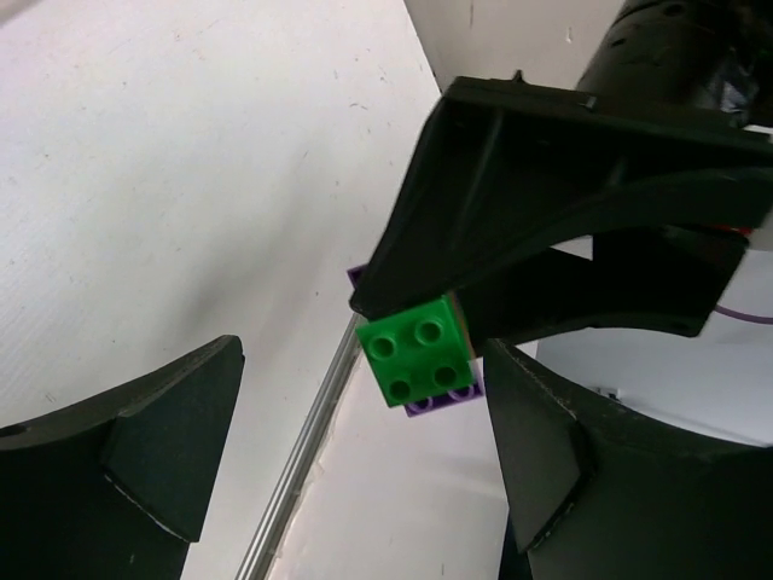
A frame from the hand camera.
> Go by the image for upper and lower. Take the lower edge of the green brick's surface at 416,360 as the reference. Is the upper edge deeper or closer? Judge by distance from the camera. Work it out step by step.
Normal (right, down, forward): x=-0.07, y=0.28, z=-0.96
Result: closer
